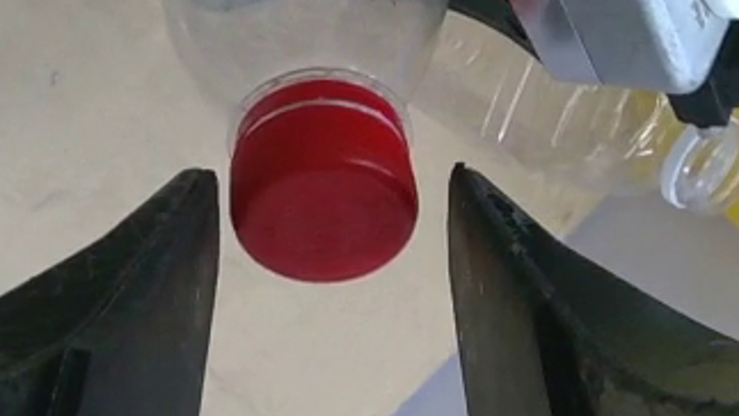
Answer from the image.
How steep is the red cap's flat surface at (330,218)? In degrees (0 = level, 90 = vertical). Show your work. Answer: Normal (right, down, forward): x=0.12, y=0.65, z=-0.75
Up: x=0.58, y=0.52, z=-0.63
Result: 28 deg.
